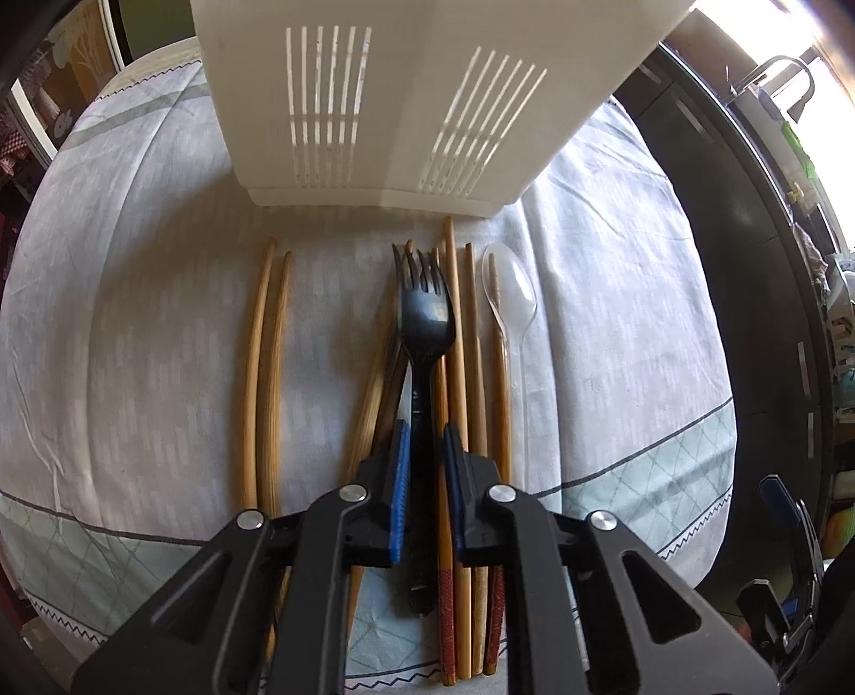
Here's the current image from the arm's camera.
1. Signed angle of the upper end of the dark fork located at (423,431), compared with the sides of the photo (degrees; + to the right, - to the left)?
1
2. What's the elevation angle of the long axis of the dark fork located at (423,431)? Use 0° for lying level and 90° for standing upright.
3°
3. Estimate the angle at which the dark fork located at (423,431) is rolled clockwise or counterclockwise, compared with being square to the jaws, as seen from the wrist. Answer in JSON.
{"direction": "CW", "degrees": 1}
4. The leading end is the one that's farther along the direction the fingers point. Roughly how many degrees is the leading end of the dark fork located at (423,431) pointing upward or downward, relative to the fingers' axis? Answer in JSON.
{"direction": "up", "degrees": 66}
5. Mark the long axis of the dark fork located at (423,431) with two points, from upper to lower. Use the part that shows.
(426,244) and (420,615)
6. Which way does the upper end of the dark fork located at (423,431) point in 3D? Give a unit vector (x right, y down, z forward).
x=0.01, y=-0.99, z=0.16
